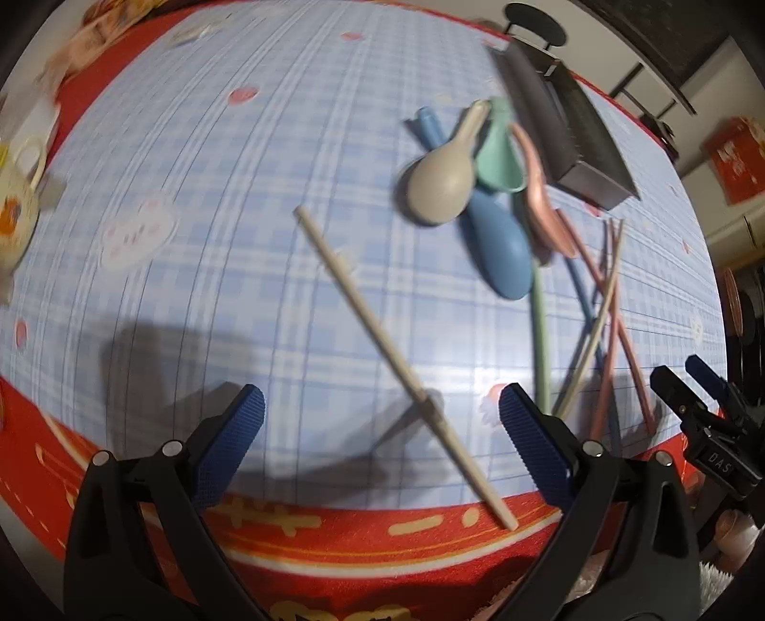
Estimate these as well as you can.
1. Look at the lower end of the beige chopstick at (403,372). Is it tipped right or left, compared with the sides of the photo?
right
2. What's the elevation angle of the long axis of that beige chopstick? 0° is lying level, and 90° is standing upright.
0 degrees
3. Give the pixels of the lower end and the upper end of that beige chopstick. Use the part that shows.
(513,530) and (297,207)
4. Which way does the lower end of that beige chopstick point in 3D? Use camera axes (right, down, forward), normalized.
(0.55, 0.83, -0.11)
